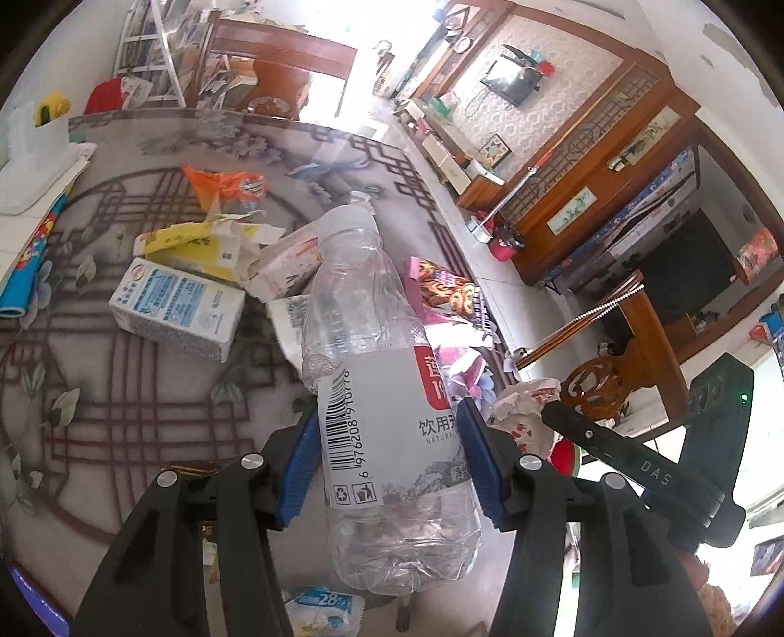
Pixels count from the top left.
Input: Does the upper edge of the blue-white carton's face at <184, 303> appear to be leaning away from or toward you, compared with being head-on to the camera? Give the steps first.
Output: Normal (right, down, forward): x=0.48, y=-0.50, z=-0.72
Result: away
